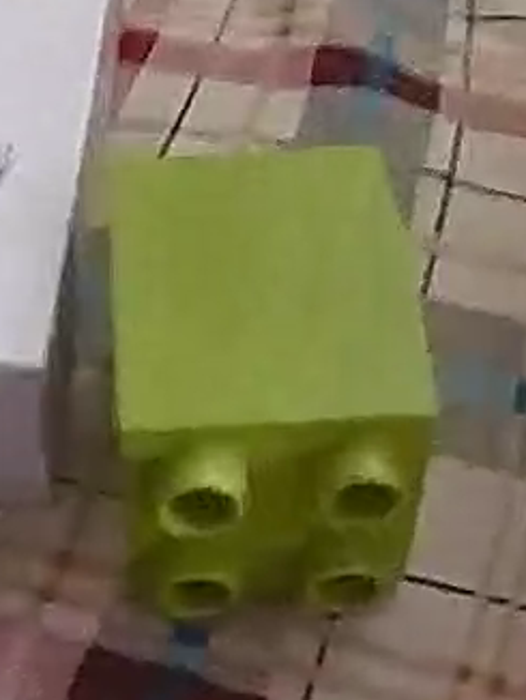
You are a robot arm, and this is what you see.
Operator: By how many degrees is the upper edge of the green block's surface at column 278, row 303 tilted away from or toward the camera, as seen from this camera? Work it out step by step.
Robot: Normal (right, down, forward): x=0.03, y=-0.65, z=-0.76
Result: Away by 42 degrees
